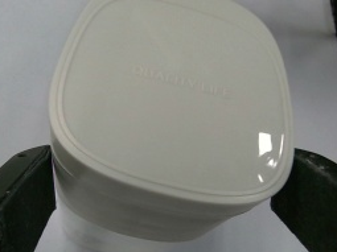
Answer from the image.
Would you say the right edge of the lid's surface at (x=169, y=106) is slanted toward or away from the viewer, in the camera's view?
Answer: away
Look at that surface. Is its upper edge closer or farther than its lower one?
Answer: farther
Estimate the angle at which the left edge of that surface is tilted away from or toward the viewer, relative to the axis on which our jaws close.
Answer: toward by 8 degrees
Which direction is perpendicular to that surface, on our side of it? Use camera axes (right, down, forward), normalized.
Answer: x=0.24, y=-0.48, z=-0.85
